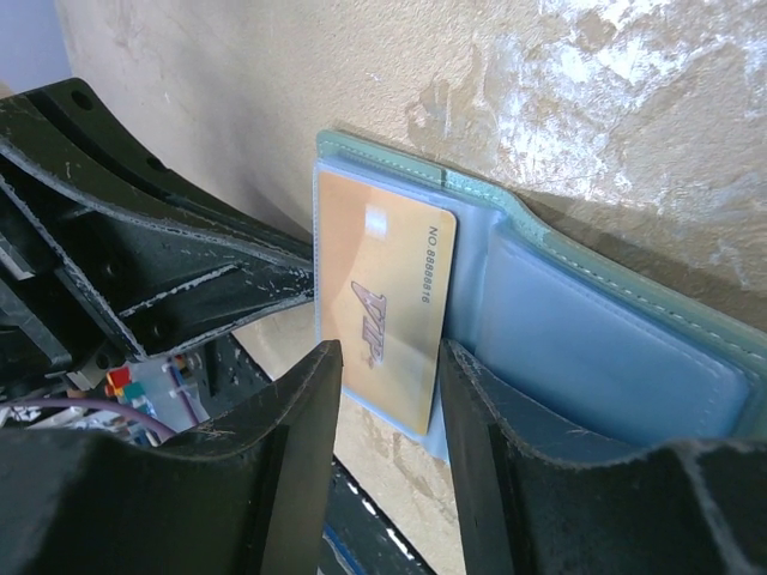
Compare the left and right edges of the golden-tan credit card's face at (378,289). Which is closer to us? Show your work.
Normal (right, down, forward): (-0.69, 0.31, -0.66)
Result: Right.
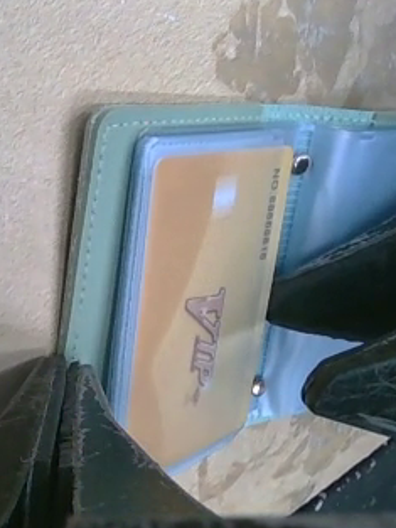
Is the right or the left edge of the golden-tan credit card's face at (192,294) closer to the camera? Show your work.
Normal (right, down, forward): (0.75, 0.30, -0.59)
Result: Left.
